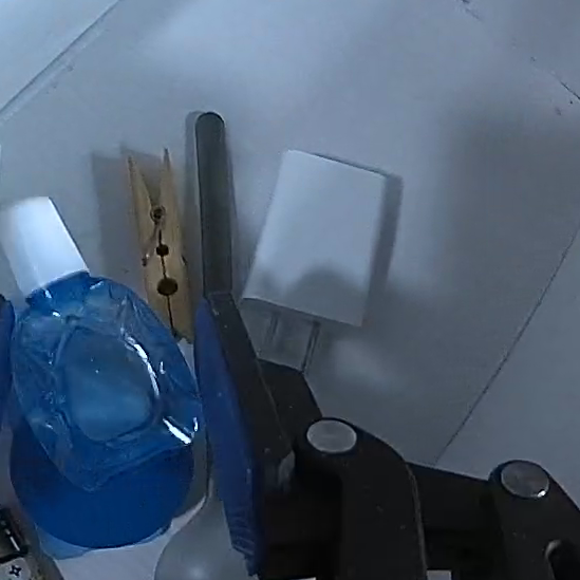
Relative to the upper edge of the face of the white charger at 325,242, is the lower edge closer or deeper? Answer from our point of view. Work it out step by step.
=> Normal (right, down, forward): [0.16, -0.19, -0.97]
Result: Closer.
